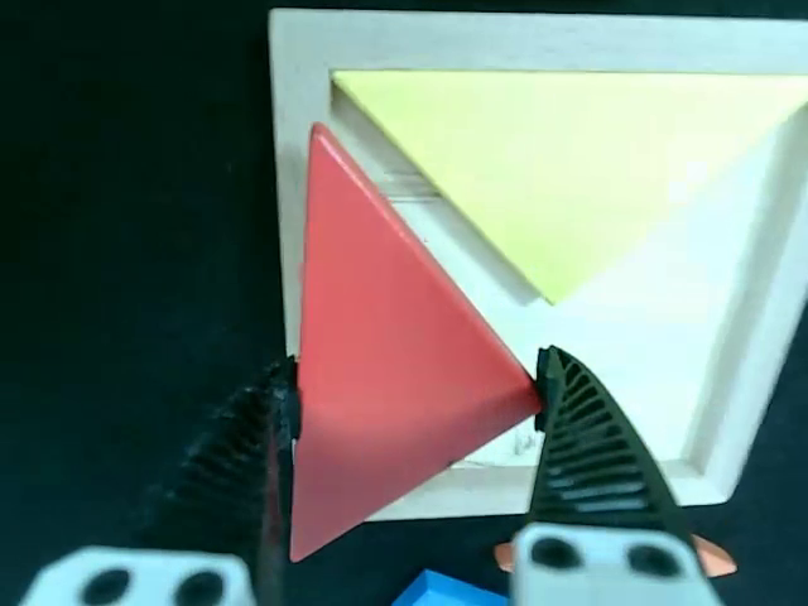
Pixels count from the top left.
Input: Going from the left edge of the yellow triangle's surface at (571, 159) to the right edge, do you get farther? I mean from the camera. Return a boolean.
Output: True
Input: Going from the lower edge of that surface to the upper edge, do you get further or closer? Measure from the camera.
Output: Closer.
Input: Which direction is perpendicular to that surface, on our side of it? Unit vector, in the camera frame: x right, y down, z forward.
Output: [0.11, 0.46, -0.88]
